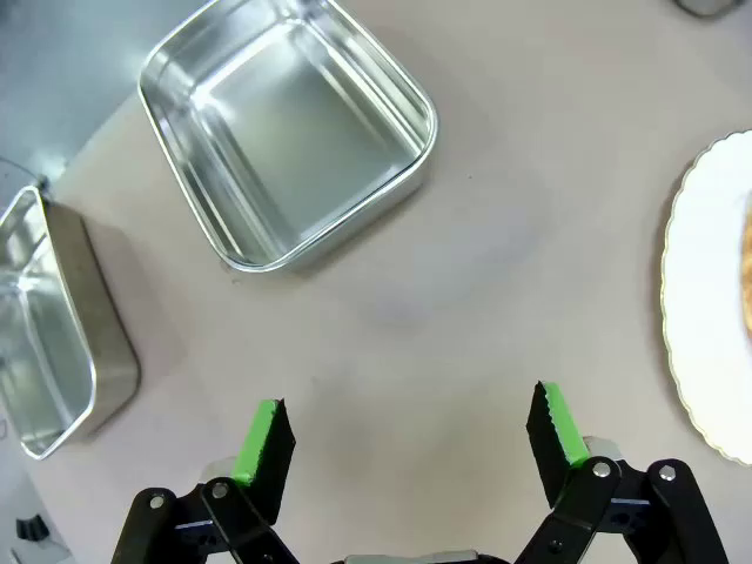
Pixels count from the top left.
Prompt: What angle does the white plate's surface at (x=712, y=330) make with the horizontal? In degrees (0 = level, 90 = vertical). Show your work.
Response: Normal (right, down, forward): [-0.13, -0.11, -0.99]
Up: [-0.17, -0.09, -0.98]
Result: 2 degrees

